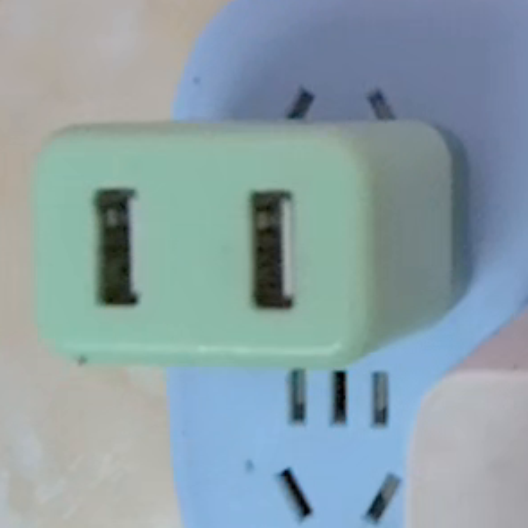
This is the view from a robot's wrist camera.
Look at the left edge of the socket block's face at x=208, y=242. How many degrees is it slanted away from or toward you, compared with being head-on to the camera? 25° away
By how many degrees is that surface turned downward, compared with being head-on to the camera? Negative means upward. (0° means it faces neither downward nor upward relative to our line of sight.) 8
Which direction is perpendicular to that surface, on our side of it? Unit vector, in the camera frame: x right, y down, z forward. x=-0.38, y=0.14, z=-0.92
